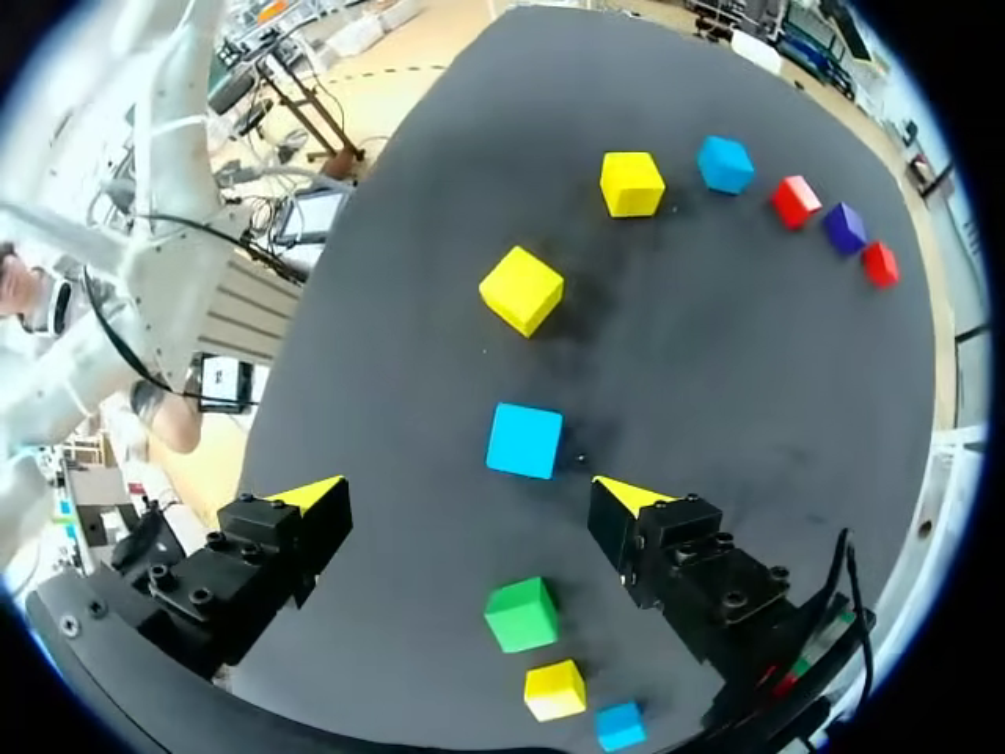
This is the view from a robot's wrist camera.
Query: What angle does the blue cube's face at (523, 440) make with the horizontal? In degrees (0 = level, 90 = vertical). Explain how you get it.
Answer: Normal (right, down, forward): x=-0.12, y=-0.15, z=-0.98
Up: x=-0.13, y=-0.13, z=-0.98
Result: 2 degrees
